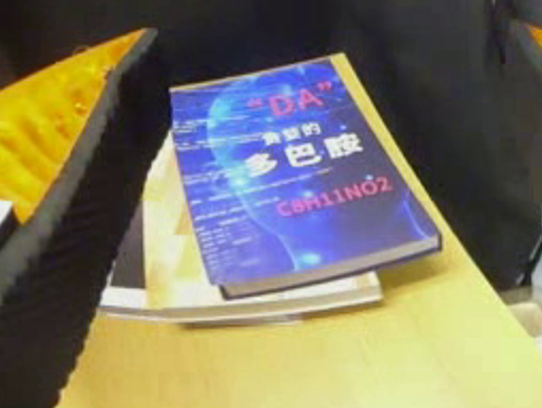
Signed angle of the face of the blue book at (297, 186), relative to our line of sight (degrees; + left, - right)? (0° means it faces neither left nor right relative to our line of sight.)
13
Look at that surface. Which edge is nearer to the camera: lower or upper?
the lower edge
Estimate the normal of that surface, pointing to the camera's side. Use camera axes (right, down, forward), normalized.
(-0.21, -0.54, -0.82)
